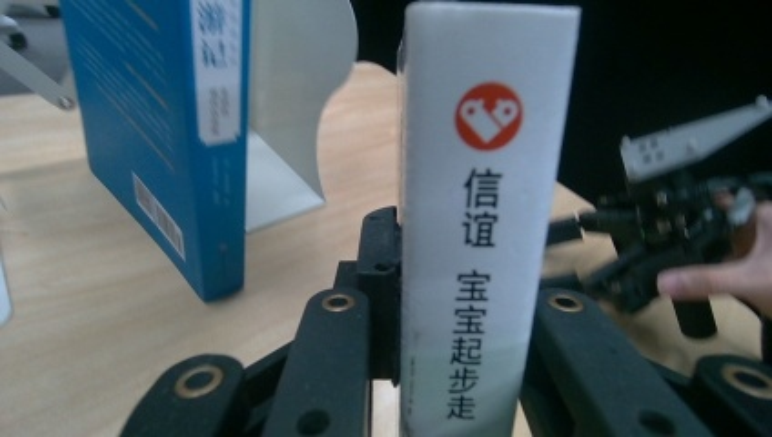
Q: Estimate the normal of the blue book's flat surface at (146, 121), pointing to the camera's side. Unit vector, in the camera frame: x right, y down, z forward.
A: [-0.65, 0.34, -0.68]
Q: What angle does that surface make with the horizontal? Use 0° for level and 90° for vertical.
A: 88°
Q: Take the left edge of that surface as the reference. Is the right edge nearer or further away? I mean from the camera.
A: nearer
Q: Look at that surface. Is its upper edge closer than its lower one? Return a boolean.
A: true
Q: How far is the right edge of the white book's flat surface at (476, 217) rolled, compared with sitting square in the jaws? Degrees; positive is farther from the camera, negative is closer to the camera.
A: -2
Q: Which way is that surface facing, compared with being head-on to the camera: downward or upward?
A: downward
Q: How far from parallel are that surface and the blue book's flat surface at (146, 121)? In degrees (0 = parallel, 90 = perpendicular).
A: 39°
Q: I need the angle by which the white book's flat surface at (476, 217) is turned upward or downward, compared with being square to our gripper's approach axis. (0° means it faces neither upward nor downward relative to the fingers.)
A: downward by 4°
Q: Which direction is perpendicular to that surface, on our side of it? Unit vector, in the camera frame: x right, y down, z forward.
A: [-0.04, 0.37, -0.93]
